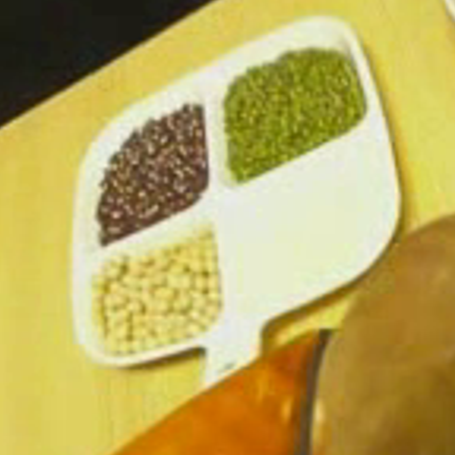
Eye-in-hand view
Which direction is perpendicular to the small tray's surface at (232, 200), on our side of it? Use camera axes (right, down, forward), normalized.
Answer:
x=-0.59, y=-0.48, z=-0.65
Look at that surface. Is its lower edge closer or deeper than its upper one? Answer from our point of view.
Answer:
closer
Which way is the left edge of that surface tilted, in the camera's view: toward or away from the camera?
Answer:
away
